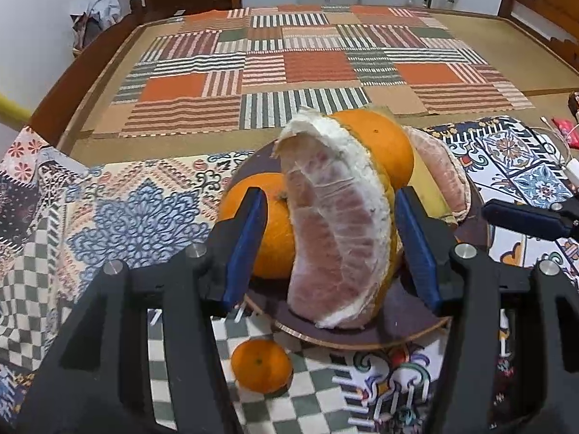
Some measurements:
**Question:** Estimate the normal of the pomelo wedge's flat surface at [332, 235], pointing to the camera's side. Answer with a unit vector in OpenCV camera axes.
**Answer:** (-0.47, 0.33, -0.82)

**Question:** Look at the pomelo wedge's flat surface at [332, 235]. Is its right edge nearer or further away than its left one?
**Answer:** nearer

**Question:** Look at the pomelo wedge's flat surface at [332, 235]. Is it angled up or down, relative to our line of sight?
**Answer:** down

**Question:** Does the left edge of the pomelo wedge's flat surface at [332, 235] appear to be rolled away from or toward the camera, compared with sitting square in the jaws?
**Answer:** away

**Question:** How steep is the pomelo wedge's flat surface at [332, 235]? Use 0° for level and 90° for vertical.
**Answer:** 57 degrees

